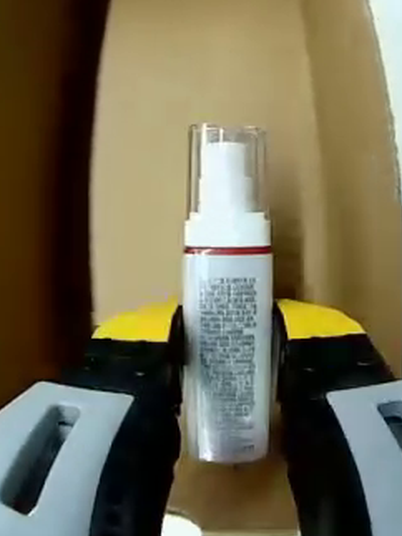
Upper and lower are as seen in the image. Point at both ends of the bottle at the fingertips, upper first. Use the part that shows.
x=224, y=125 and x=230, y=462
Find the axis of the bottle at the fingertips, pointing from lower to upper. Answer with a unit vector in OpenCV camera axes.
x=0.00, y=-1.00, z=-0.02
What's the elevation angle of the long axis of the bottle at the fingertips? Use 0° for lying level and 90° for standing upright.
5°
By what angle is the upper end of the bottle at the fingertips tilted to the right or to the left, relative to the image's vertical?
1° to the left
